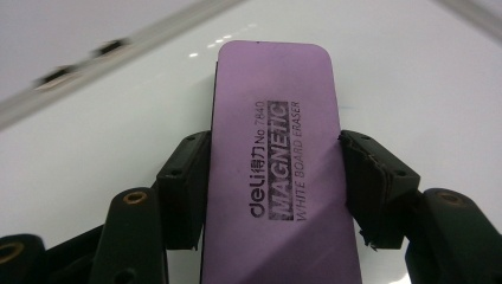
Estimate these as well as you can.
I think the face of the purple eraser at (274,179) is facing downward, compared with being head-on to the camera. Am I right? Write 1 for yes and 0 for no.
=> 0
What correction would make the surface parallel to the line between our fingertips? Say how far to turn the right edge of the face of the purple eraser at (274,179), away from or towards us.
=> turn it 3 deg towards us
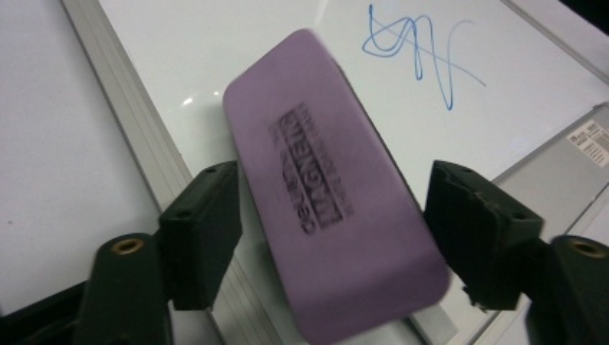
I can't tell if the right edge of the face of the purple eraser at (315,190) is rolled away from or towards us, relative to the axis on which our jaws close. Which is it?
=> towards us
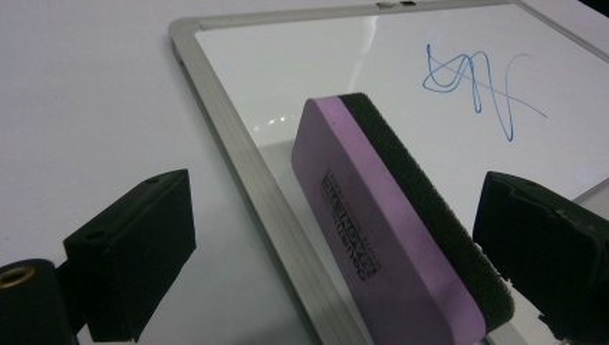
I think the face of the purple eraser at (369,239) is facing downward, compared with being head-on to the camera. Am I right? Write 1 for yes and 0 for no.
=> 1
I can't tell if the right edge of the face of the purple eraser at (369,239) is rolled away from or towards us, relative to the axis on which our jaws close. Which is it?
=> towards us
